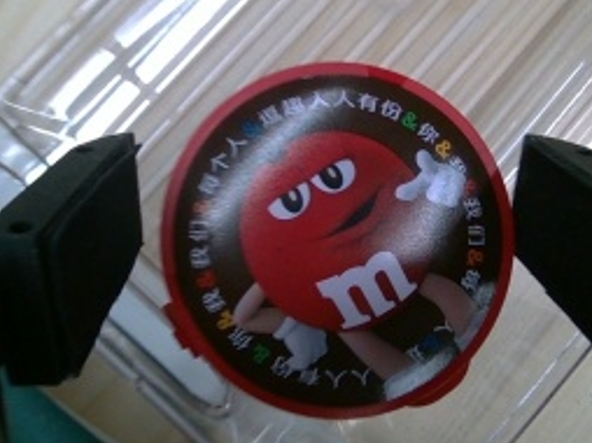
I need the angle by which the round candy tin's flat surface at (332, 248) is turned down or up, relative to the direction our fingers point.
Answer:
Up by 22°
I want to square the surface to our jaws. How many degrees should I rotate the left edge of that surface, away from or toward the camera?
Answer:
0°
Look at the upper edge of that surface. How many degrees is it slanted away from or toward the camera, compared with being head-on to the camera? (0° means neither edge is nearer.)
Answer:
Toward by 5°
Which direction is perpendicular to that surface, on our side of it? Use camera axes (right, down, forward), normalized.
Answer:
[0.01, 0.04, -1.00]
